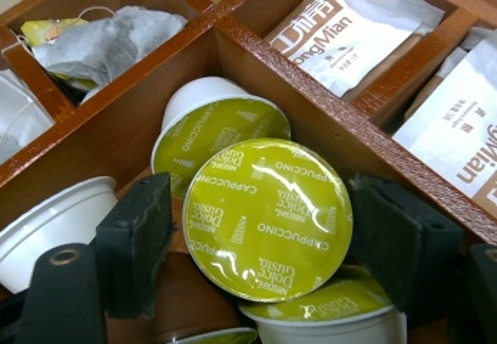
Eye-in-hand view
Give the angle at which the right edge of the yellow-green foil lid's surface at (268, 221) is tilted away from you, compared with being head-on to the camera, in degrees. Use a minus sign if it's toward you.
0
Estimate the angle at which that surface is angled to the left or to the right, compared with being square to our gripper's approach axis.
8 degrees left
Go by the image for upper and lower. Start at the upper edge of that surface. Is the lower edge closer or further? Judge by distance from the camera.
closer
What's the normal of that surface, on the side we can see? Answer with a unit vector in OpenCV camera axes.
(-0.06, -0.31, -0.95)
